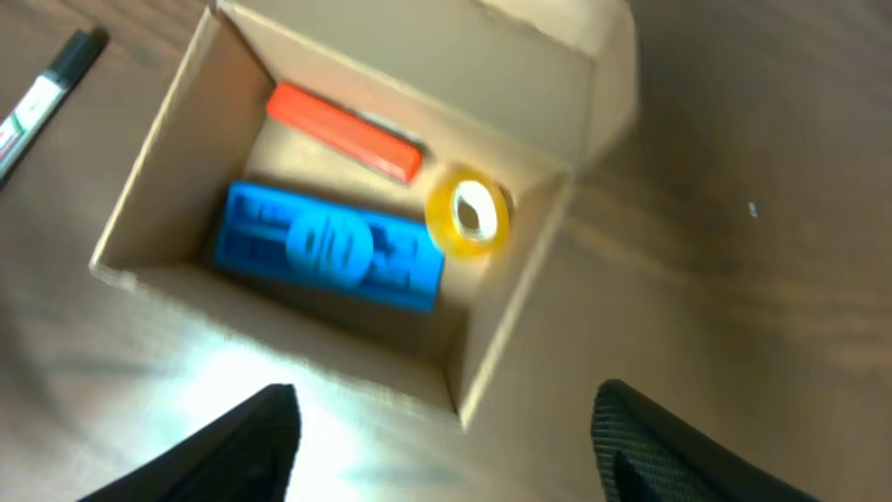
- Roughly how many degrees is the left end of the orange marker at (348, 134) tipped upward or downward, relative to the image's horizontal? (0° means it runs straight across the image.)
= up by 27 degrees
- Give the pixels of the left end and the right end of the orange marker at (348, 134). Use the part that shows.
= (271, 95) and (418, 170)
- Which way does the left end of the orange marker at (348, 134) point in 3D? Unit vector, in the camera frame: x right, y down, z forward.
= (-0.89, -0.46, 0.05)
